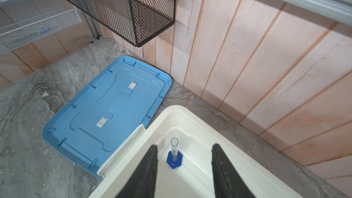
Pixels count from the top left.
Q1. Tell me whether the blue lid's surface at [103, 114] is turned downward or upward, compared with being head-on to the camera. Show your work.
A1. Normal (right, down, forward): [0.05, -0.48, -0.88]
Result: upward

